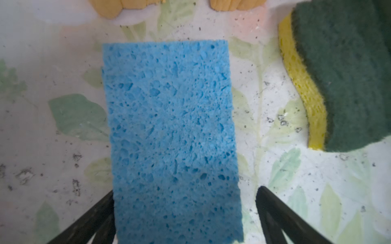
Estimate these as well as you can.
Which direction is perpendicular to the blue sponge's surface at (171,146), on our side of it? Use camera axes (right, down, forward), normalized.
x=0.14, y=0.00, z=-0.99

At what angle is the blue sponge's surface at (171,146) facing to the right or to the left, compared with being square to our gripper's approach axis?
right by 6°

